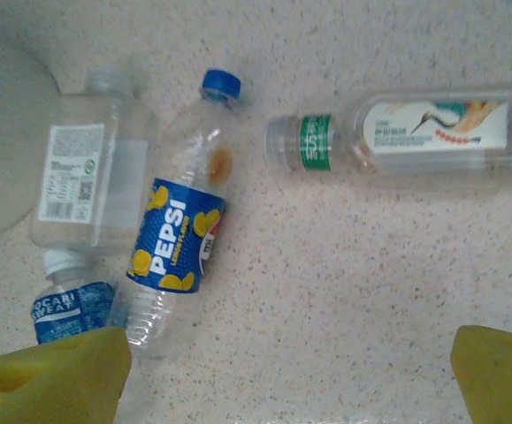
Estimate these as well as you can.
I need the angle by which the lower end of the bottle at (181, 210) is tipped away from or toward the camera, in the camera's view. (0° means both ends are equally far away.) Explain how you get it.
Ends: lower (136, 355); upper (225, 72)
Axis, upper to lower (right, down, forward): (-0.28, 0.96, -0.10)
Result: toward the camera by 3 degrees

